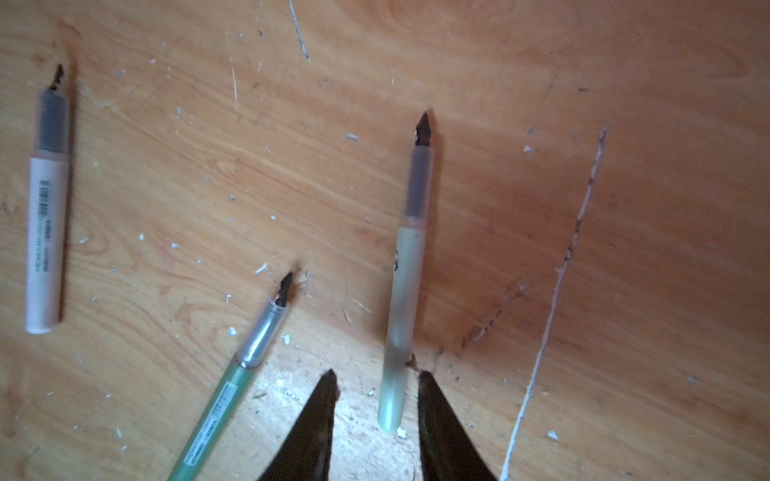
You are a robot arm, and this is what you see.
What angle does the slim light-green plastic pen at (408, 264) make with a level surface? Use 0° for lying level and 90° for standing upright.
2 deg

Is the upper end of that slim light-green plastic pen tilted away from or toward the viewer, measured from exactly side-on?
Toward

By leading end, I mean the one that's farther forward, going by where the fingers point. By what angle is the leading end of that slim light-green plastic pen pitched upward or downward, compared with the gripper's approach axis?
68 deg up

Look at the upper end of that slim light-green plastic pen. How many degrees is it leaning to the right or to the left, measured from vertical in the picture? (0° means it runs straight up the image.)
7 deg right

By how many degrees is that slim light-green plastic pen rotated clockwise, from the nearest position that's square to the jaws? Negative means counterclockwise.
8

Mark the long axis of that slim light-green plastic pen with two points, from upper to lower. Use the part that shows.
(428, 111) and (386, 432)

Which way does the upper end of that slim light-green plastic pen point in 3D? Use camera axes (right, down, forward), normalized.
x=0.13, y=-0.99, z=-0.10

